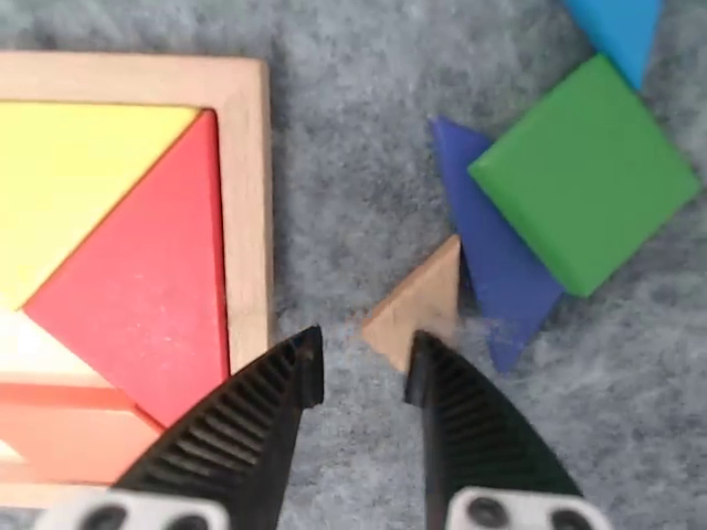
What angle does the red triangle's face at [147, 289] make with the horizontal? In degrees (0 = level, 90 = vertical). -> 1 degree.
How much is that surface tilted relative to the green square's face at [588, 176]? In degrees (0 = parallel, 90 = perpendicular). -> 13 degrees.
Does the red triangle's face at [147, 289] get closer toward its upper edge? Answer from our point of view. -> Yep.
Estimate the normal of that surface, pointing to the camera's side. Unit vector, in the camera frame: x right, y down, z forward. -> (-0.06, 0.36, -0.93)
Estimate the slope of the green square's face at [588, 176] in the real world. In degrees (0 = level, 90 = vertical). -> 13 degrees.
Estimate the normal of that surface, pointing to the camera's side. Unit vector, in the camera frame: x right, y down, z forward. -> (0.03, 0.16, -0.99)
